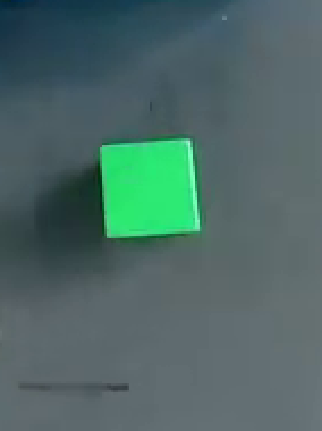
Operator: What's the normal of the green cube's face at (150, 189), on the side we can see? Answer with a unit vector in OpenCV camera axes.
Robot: x=0.00, y=-0.05, z=-1.00
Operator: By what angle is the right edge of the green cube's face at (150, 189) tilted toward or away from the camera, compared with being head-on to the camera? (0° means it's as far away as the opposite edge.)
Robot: toward by 1°
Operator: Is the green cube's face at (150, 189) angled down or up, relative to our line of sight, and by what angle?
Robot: up by 6°
